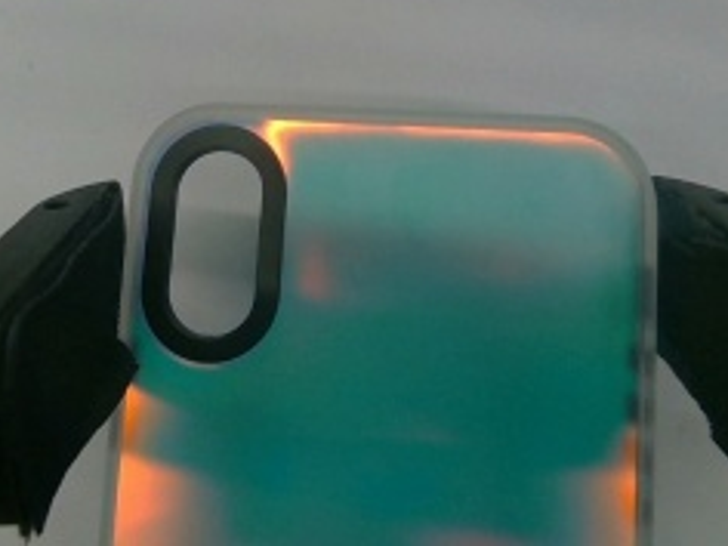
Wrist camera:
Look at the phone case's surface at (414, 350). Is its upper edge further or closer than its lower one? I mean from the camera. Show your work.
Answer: Normal (right, down, forward): x=0.04, y=0.10, z=-0.99
Result: closer
